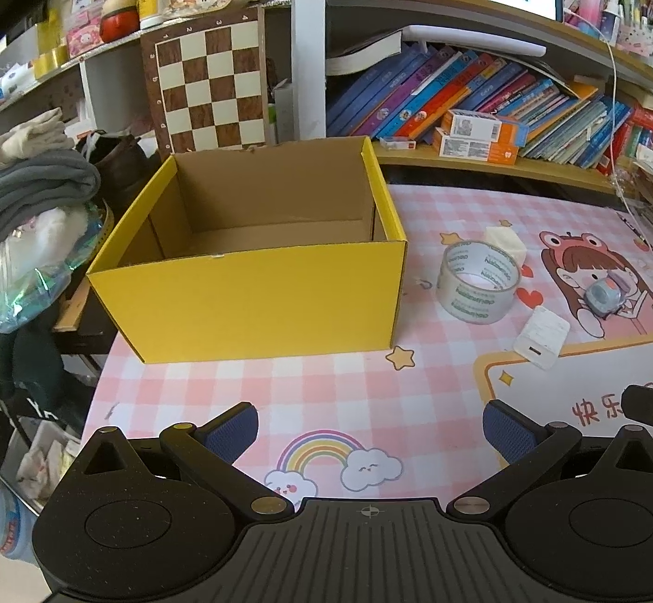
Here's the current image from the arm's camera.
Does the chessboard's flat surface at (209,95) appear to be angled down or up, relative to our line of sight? down
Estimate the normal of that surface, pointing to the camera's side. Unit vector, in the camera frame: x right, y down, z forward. [0.03, 0.71, -0.71]
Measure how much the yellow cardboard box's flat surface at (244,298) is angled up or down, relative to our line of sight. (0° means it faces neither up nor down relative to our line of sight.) 45 deg down
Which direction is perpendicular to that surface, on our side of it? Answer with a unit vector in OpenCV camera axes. [0.04, 0.71, -0.70]
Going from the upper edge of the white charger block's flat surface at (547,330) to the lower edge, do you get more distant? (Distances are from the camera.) no
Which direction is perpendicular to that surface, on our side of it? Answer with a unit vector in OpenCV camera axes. [-0.04, -0.68, -0.73]
